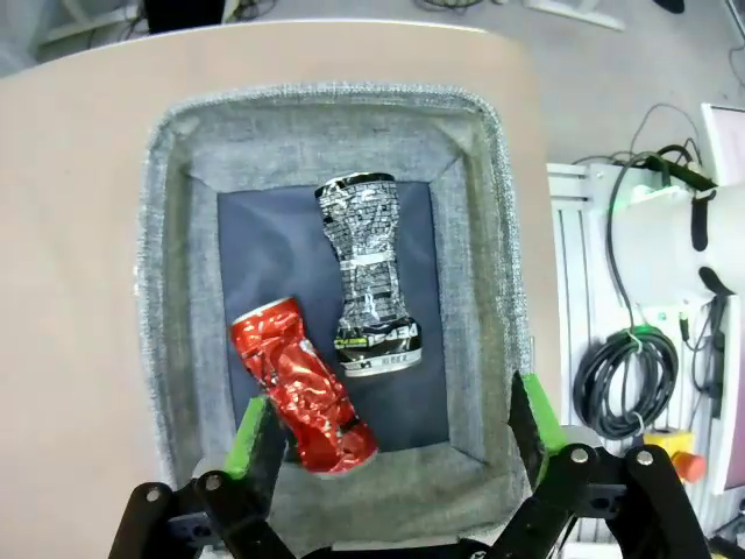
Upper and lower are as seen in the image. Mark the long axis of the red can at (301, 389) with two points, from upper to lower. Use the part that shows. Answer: (256, 308) and (351, 469)
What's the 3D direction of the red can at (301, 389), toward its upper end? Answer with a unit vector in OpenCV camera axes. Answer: x=-0.48, y=-0.88, z=-0.04
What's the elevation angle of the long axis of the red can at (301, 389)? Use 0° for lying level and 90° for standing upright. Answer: 4°.
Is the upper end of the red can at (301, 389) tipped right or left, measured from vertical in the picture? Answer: Left.
